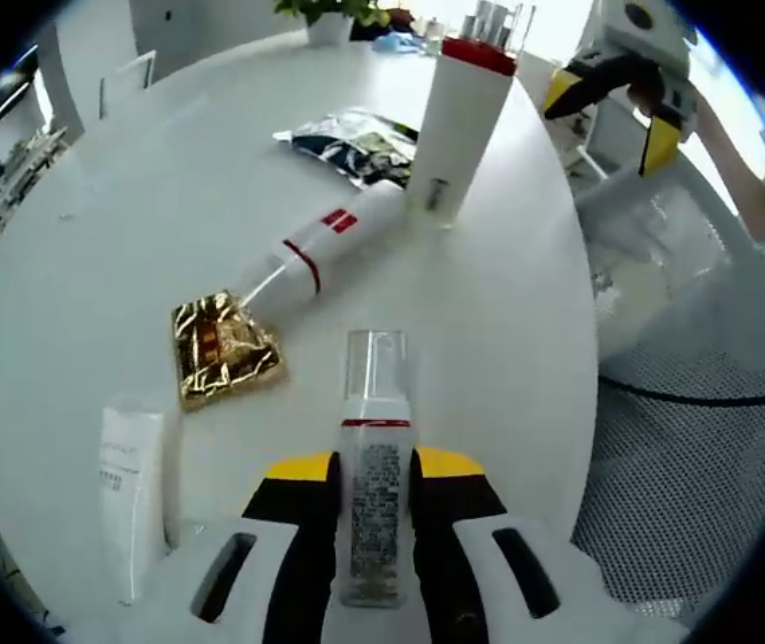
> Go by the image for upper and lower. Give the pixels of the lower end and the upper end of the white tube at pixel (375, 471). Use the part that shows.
(368, 606) and (379, 331)
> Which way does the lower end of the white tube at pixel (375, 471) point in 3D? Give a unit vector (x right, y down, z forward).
x=-0.01, y=0.84, z=-0.54
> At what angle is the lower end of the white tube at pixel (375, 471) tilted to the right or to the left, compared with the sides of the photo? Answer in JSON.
{"direction": "left", "degrees": 2}
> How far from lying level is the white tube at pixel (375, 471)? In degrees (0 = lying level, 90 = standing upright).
7 degrees
